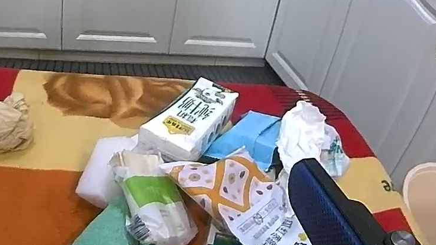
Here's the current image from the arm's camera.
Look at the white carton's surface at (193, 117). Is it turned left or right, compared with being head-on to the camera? Right
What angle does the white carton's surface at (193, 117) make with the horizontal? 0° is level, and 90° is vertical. 4 degrees
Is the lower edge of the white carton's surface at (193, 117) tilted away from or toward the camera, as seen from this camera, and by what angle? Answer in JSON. {"direction": "toward", "degrees": 53}
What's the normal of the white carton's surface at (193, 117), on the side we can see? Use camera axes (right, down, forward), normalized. x=0.28, y=-0.77, z=-0.58
